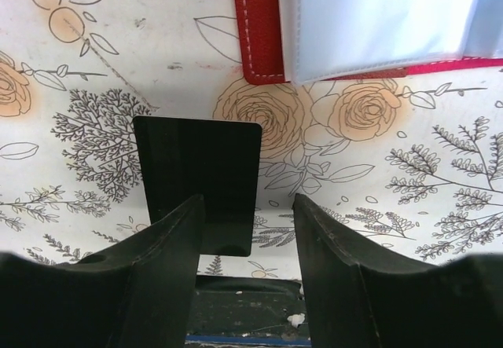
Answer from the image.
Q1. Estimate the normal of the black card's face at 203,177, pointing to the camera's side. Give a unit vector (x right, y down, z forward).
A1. (-0.02, 0.60, -0.80)

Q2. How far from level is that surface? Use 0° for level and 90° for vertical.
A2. 1°

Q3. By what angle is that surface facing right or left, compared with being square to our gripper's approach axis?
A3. left by 1°

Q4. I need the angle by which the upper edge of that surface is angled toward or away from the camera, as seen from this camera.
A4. toward the camera by 38°

